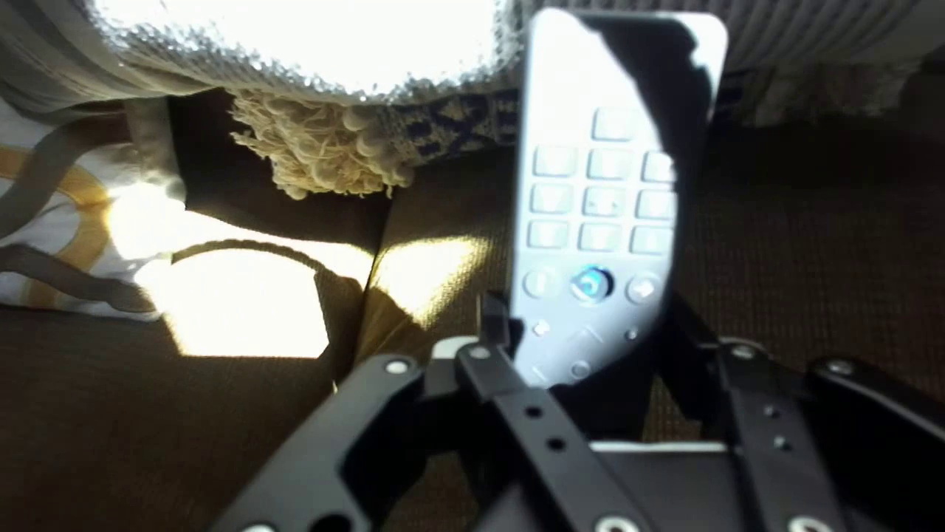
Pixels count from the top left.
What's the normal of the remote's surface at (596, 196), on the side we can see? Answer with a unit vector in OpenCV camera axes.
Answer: [-0.02, 0.31, -0.95]
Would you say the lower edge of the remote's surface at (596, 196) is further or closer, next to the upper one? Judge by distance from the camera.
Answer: further
